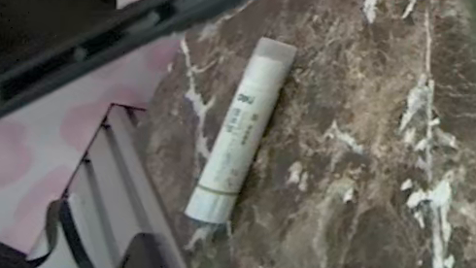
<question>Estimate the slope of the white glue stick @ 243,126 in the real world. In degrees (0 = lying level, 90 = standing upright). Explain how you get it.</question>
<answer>Ends: upper 277,41; lower 204,222
Axis, lower to upper (right, down, forward): (0.31, -0.94, -0.12)
Up: (-0.88, -0.26, -0.39)
Result: 1°.</answer>
